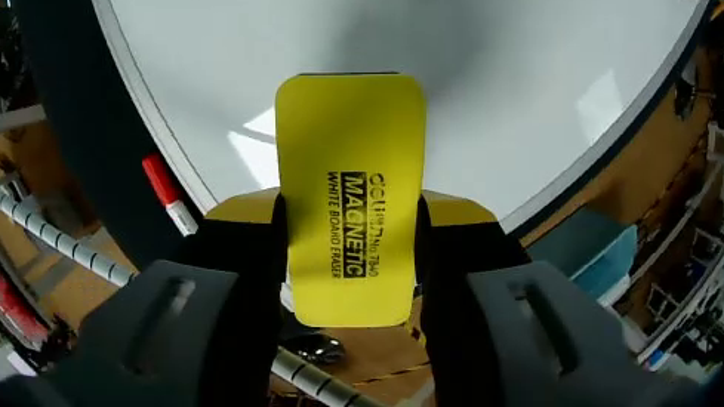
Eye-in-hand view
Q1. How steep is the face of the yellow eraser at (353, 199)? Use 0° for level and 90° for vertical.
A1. 6 degrees

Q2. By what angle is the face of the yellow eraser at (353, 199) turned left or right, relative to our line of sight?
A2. 0 degrees

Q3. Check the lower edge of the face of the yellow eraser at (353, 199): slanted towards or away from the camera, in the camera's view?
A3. Away from the camera

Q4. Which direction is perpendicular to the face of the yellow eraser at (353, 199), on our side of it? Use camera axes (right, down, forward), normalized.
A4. x=0.03, y=0.40, z=-0.92

